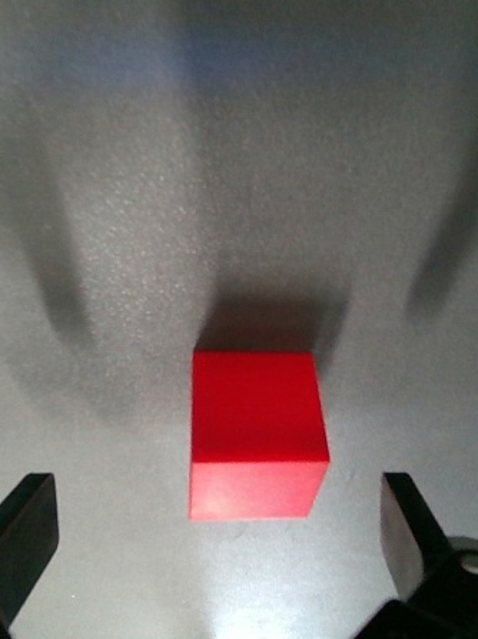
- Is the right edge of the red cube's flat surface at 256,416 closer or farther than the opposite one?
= farther
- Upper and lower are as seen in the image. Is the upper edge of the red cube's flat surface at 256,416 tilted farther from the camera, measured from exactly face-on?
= yes
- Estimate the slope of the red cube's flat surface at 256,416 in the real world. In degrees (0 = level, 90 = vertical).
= 88°
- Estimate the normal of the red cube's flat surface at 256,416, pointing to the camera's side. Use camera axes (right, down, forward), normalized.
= (0.10, -0.63, -0.77)
